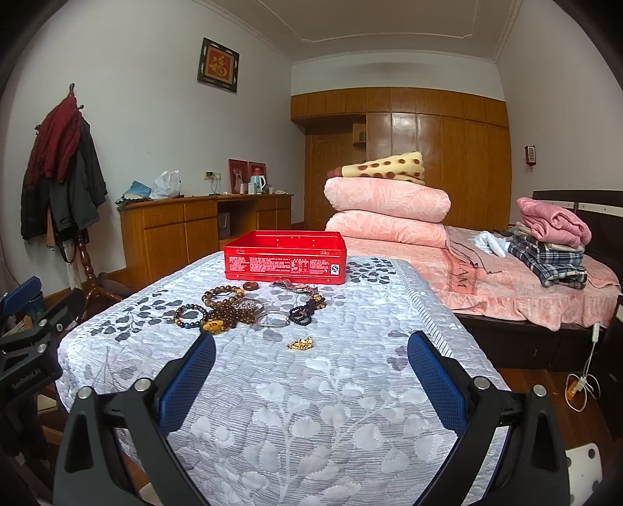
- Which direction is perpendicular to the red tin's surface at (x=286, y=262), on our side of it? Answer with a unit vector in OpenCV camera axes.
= (-0.05, 0.23, -0.97)
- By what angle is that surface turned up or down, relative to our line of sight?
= 15 deg down.
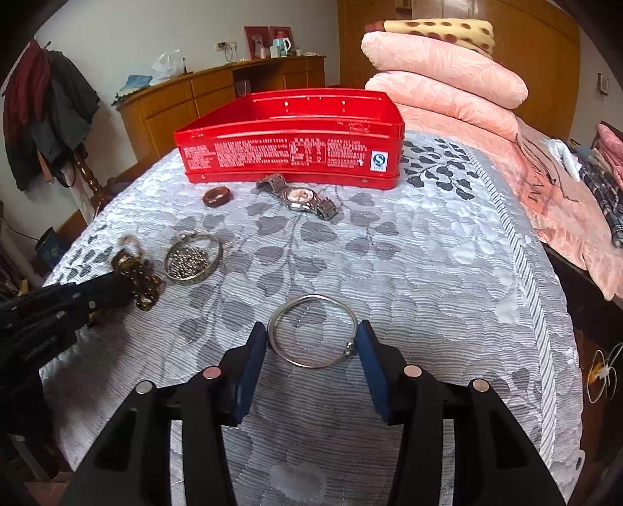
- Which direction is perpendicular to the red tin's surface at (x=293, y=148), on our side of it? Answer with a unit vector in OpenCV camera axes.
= (-0.19, 0.71, -0.68)
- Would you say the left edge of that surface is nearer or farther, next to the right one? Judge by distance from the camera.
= Farther.
